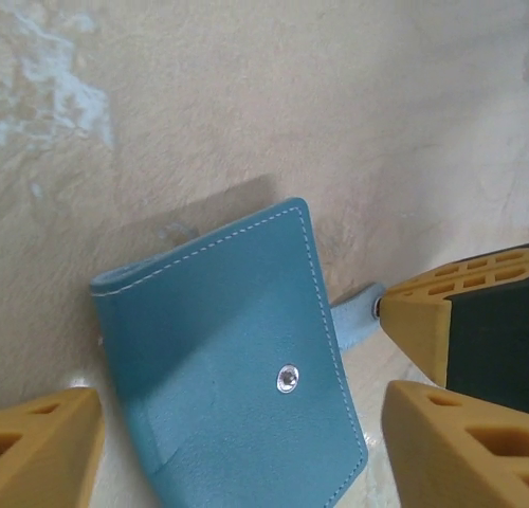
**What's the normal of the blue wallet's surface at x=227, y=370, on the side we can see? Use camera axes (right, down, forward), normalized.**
x=0.68, y=0.06, z=-0.73

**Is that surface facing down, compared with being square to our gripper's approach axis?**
No.

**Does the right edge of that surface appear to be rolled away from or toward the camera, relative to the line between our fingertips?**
Away from the camera.

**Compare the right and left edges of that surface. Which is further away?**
The right edge.

